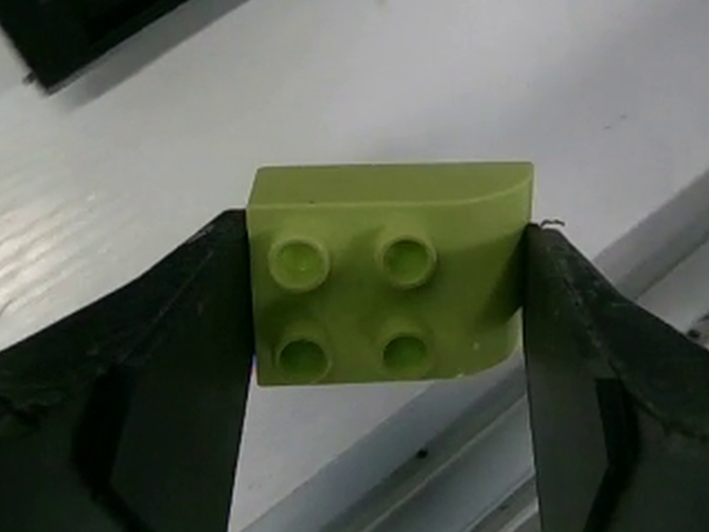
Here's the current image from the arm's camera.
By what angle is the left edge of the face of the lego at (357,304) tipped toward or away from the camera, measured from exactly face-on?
Toward by 7°

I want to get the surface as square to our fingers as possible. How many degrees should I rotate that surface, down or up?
Turn it down by 32°

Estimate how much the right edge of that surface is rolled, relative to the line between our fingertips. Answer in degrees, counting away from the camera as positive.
10

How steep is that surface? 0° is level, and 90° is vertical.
26°

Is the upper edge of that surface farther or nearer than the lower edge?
Nearer

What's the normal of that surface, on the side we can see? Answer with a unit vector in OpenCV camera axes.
(0.10, 0.43, -0.90)

